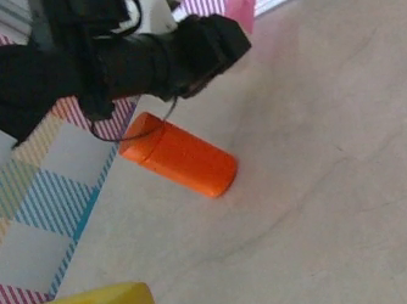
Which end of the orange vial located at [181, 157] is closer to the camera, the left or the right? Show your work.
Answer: Ends: right [233, 180]; left [127, 132]
Axis, left to right (right, down, forward): (0.82, 0.42, 0.40)
Result: left
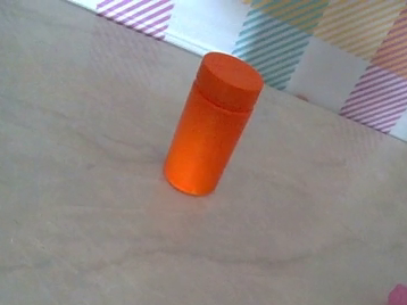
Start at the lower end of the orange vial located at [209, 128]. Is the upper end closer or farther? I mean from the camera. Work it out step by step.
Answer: Ends: upper [234, 57]; lower [186, 193]
Axis, lower to upper (right, down, forward): (0.30, -0.80, -0.52)
Result: closer
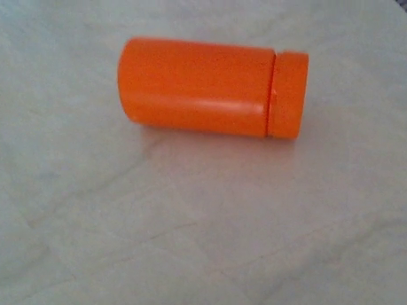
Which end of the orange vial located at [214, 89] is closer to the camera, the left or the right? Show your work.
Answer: Ends: right [304, 101]; left [118, 77]
Axis, left to right (right, down, forward): (0.96, 0.13, -0.25)
Result: right
